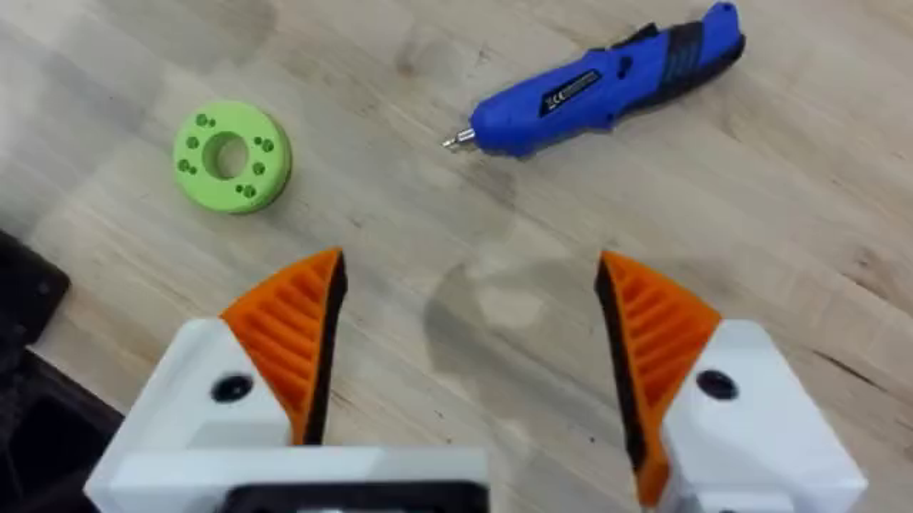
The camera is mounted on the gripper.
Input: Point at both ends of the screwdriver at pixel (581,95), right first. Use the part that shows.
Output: (743,32) and (444,149)
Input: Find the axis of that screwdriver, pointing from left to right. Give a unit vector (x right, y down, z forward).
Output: x=0.93, y=-0.35, z=-0.07
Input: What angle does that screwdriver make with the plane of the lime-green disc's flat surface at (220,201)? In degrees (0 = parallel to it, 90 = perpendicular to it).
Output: 1 deg
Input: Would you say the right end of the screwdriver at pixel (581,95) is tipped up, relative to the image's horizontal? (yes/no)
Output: yes
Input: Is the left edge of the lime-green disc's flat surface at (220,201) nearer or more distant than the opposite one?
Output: more distant
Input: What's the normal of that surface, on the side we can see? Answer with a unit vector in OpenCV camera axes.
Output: x=-0.08, y=0.01, z=-1.00
